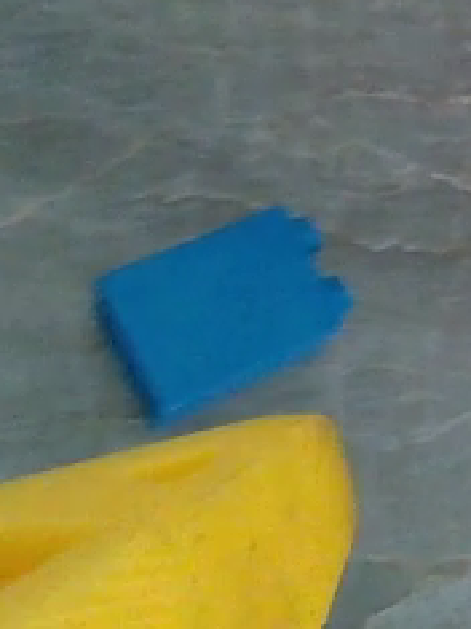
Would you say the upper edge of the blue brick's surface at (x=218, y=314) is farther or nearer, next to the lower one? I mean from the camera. Farther
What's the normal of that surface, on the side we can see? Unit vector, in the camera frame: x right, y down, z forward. [0.06, -0.20, -0.98]
